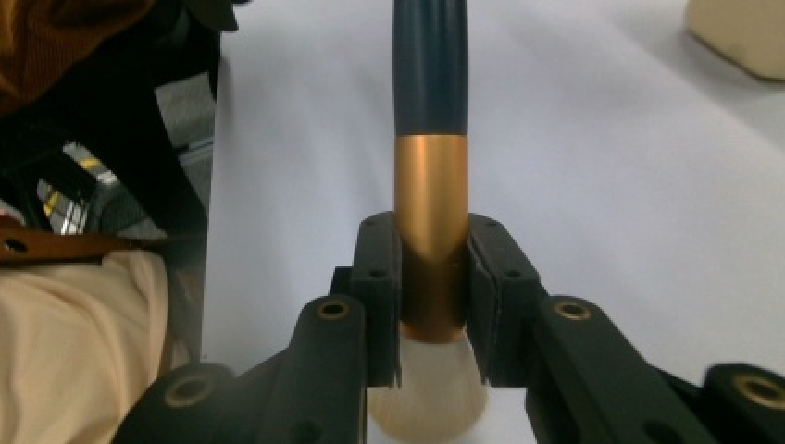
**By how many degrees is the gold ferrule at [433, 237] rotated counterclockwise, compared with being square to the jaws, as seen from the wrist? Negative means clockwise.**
5

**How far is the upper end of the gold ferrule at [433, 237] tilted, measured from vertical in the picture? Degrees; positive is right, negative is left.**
-3

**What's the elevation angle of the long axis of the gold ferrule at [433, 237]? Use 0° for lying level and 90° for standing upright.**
50 degrees

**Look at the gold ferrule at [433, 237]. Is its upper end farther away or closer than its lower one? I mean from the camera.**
closer

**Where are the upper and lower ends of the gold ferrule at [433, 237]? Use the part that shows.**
[428, 135] and [438, 341]

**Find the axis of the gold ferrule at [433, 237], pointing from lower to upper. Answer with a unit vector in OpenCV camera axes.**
(-0.08, -0.96, -0.26)

